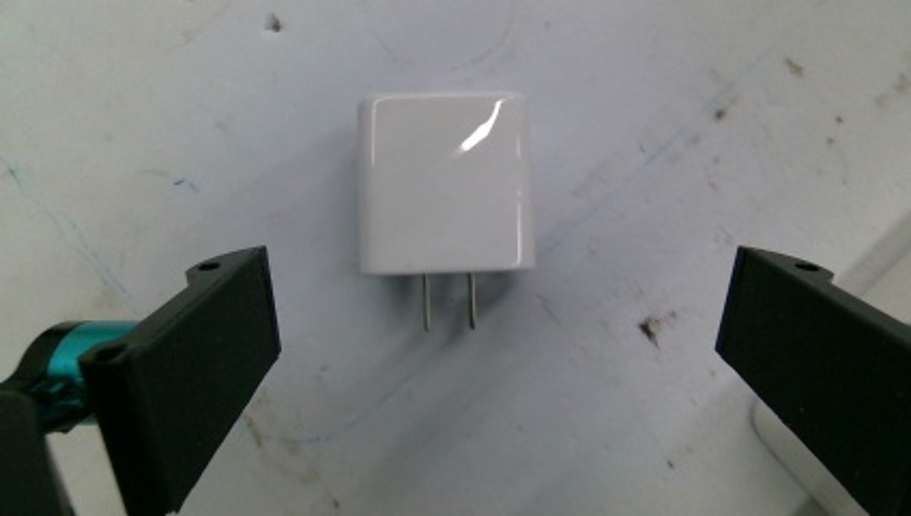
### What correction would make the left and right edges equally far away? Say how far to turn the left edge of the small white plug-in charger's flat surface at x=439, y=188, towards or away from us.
turn it away from us by 1°

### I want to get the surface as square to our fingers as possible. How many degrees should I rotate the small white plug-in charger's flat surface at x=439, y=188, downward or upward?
turn it downward by 19°

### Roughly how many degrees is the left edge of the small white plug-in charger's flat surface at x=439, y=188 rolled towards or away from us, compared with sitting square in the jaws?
towards us by 3°

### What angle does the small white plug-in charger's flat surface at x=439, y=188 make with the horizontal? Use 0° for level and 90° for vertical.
3°

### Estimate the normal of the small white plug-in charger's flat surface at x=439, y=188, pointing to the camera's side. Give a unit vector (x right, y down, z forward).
(0.06, -0.02, -1.00)

